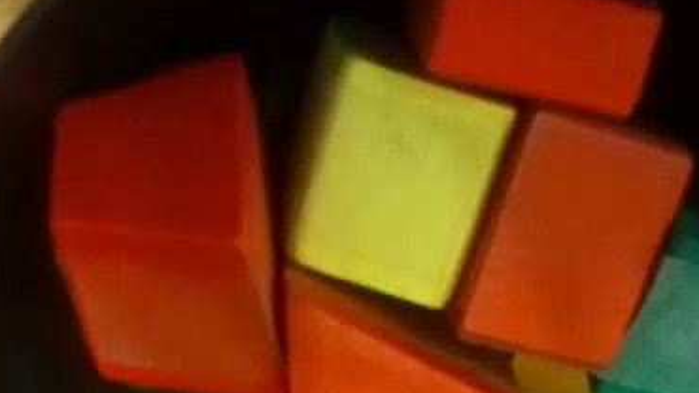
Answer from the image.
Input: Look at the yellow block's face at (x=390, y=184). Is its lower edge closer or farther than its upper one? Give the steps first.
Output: Normal (right, down, forward): x=0.02, y=0.33, z=-0.94
Result: farther
